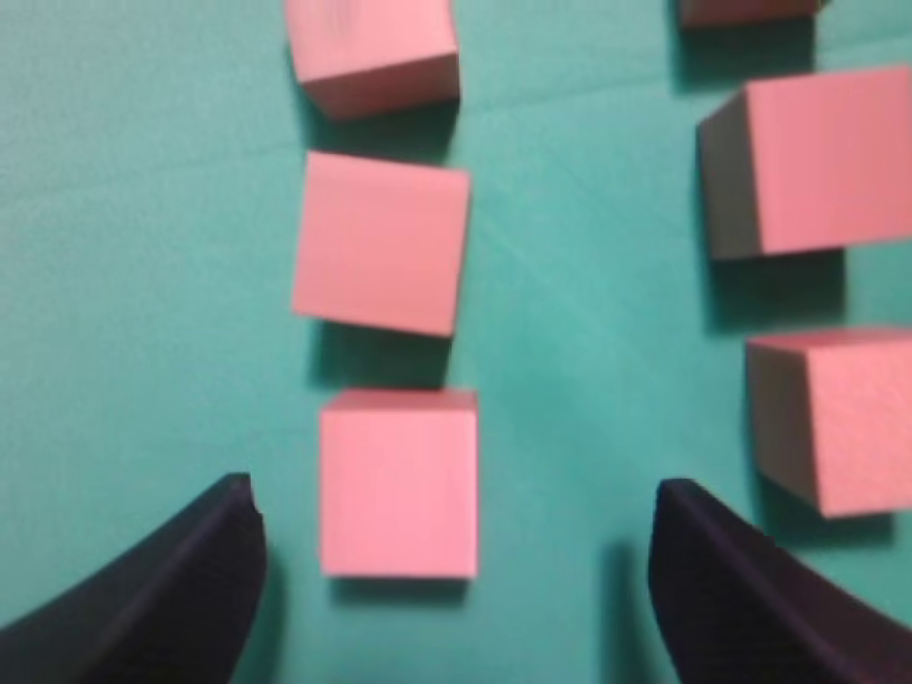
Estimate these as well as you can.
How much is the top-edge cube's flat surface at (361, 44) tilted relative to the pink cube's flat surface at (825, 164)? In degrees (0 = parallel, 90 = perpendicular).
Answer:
2°
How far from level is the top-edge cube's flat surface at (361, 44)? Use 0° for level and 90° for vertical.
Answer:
1°
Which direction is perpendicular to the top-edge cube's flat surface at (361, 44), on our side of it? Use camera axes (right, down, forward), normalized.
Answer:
[-0.02, 0.05, -1.00]
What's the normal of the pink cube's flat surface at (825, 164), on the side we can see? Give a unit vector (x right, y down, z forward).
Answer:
[-0.02, 0.08, -1.00]
